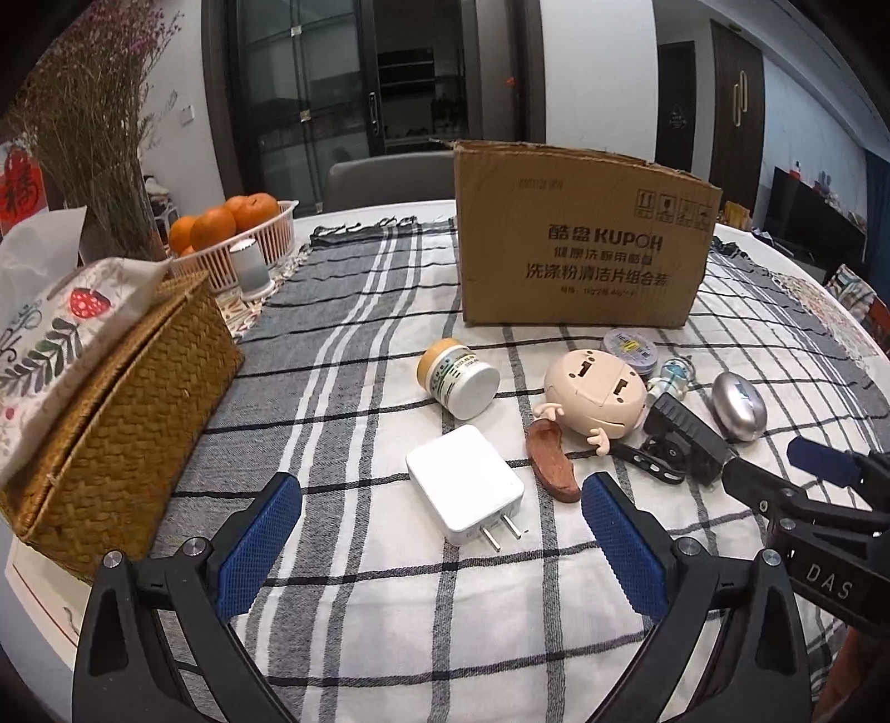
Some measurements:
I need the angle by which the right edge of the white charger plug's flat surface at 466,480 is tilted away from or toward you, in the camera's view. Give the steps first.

Normal (right, down, forward): [-0.05, -0.76, -0.64]
Result: 0°

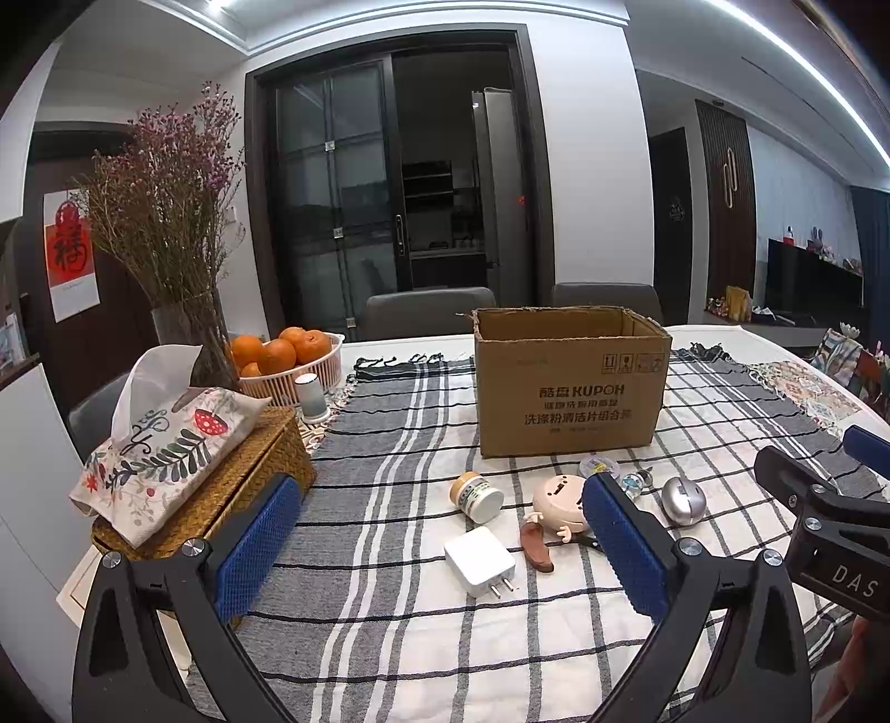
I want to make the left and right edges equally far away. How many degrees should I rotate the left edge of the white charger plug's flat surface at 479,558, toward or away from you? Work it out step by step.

Normal (right, down, forward): [-0.08, -0.92, -0.37]
Result: Turn it toward me by 1°

